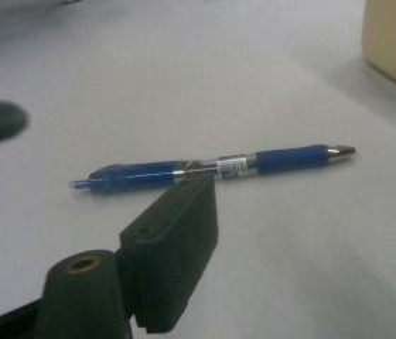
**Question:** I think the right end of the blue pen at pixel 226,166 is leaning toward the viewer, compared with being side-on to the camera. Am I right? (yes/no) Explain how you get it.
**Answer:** Ends: right 354,152; left 71,184
Axis, left to right (right, down, forward): x=0.97, y=-0.12, z=-0.22
Result: Yes.

